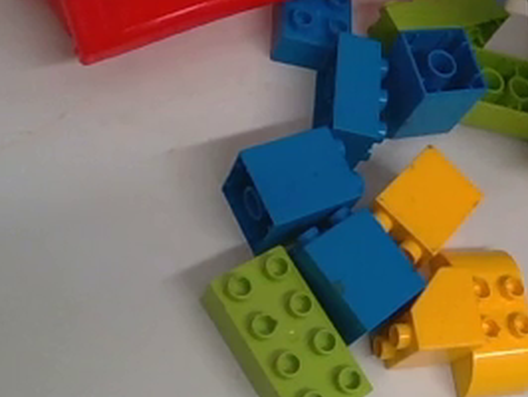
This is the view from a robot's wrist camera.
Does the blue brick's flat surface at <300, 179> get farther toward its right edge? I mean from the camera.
Yes
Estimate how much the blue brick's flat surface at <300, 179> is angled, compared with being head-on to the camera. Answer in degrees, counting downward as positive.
-28
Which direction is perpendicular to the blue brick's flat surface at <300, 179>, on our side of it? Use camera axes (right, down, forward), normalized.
[0.24, -0.43, -0.87]
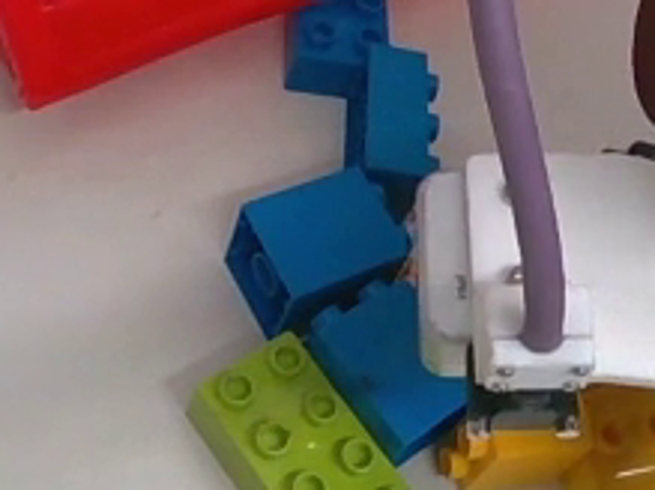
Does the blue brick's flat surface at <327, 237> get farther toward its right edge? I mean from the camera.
Yes
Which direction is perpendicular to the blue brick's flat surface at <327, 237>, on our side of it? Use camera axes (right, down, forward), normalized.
[0.22, -0.50, -0.84]
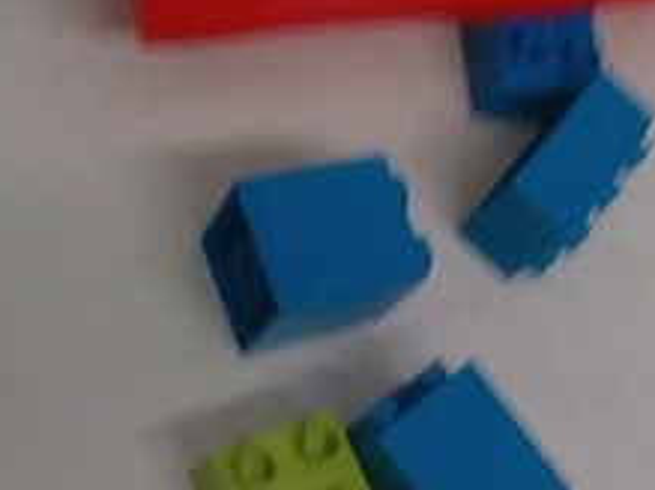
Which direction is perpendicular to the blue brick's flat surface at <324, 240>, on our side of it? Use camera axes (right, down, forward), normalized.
[0.35, -0.35, -0.87]
